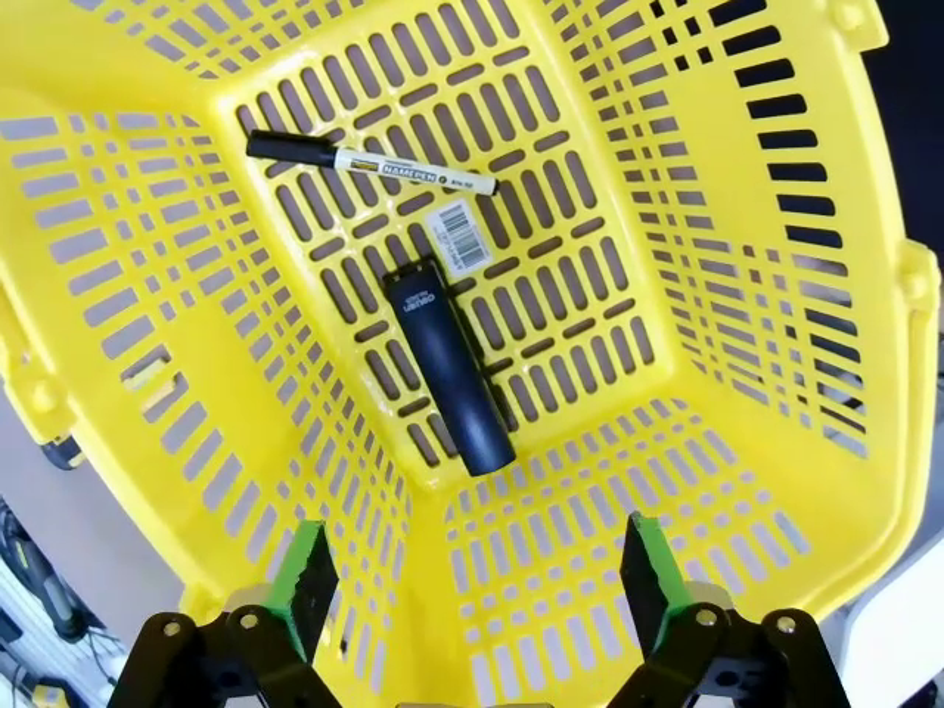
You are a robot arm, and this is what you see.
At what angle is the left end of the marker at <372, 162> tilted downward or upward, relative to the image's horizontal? Up by 11 degrees
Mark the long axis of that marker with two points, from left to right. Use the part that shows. <247, 142> and <497, 189>
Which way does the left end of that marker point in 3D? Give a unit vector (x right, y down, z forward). [-0.97, -0.18, -0.17]
